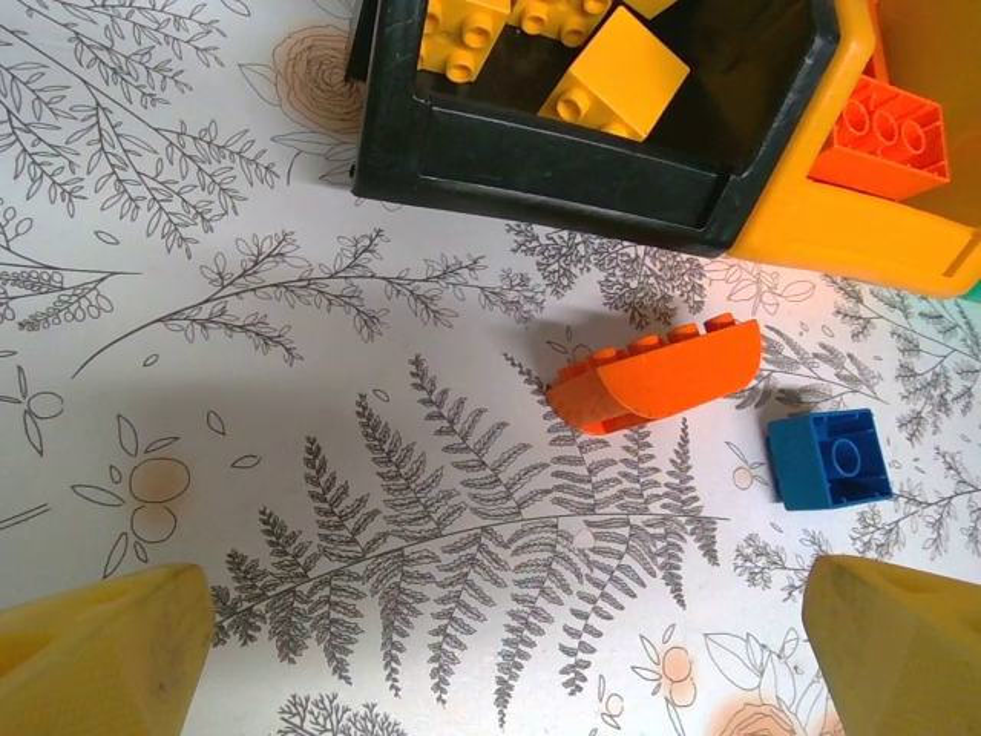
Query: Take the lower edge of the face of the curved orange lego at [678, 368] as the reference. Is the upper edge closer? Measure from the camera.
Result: No
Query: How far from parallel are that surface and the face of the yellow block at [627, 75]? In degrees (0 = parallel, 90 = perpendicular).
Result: 2 degrees
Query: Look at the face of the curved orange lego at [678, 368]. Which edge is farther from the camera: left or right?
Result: The right edge
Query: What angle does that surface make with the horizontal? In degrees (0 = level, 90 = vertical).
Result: 1 degree
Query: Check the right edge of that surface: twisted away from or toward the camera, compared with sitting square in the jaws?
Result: Away from the camera
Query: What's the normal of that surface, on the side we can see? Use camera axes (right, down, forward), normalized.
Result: (0.36, -0.25, -0.90)
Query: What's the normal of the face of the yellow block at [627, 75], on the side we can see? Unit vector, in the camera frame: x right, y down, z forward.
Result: (0.35, -0.22, -0.91)
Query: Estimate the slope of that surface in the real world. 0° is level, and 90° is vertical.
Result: 2 degrees
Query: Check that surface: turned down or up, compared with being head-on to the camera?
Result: Up
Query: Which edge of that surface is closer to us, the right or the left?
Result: The left edge
